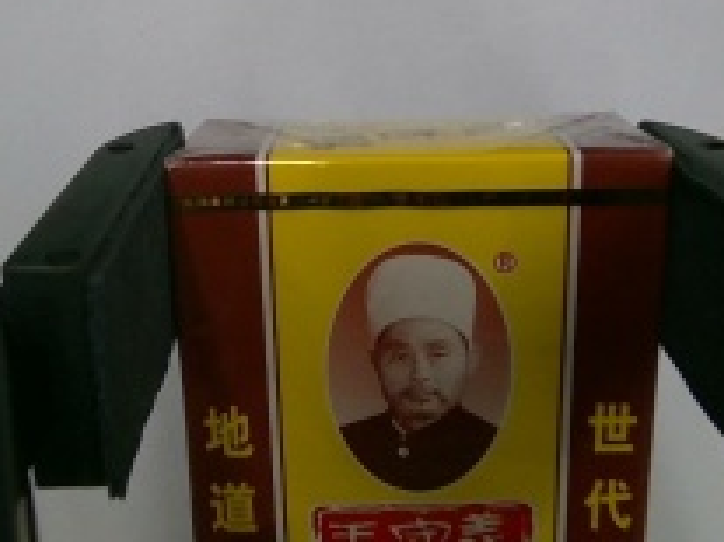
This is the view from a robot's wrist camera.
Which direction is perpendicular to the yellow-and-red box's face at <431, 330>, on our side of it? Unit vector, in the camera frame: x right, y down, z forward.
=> x=0.04, y=0.39, z=-0.92
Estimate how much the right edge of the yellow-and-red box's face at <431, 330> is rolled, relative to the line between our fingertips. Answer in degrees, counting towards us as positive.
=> 0
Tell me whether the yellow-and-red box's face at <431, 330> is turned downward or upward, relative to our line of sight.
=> Downward.
